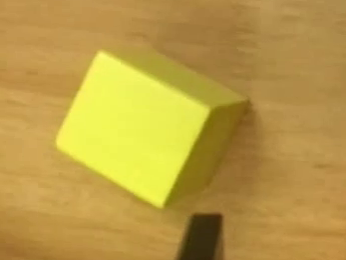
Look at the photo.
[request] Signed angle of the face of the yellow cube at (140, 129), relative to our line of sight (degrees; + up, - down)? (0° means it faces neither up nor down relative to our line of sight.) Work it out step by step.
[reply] Normal (right, down, forward): x=-0.36, y=-0.04, z=-0.93
Result: 3
